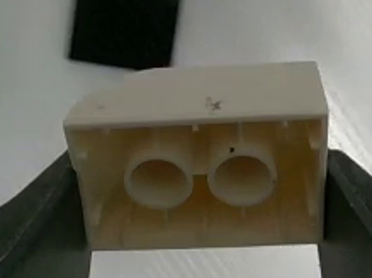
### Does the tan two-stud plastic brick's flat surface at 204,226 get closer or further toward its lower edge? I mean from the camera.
further

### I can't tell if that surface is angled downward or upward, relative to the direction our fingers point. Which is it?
upward

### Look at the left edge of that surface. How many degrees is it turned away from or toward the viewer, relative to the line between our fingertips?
0°

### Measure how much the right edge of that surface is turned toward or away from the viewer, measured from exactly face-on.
1° toward the viewer

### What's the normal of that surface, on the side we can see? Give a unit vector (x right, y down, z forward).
(-0.03, 0.56, -0.83)

